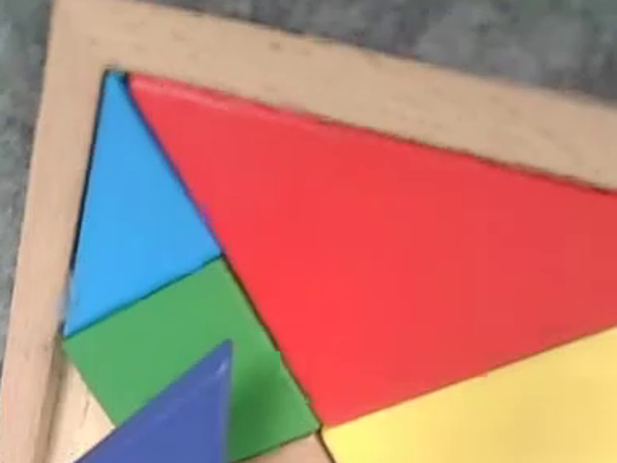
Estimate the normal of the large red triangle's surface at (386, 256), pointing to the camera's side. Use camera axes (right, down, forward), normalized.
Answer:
(0.00, 0.31, -0.95)
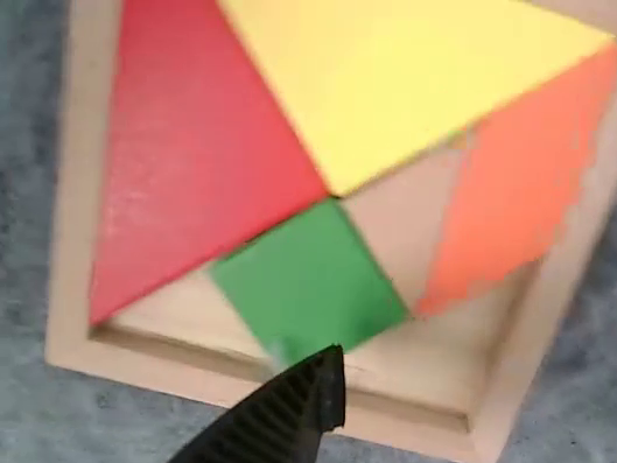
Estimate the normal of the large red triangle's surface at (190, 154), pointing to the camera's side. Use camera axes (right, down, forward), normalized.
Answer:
(-0.14, 0.22, -0.97)
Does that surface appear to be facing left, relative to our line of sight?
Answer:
yes
